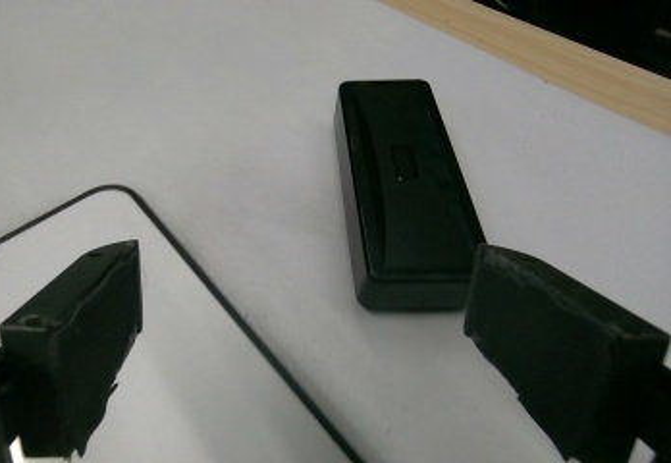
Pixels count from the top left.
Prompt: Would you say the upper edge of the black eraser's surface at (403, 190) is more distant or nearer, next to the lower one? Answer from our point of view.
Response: More distant

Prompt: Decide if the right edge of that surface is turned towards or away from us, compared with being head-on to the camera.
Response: Away

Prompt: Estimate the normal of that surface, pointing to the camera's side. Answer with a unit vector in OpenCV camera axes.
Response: x=0.09, y=-0.58, z=-0.81

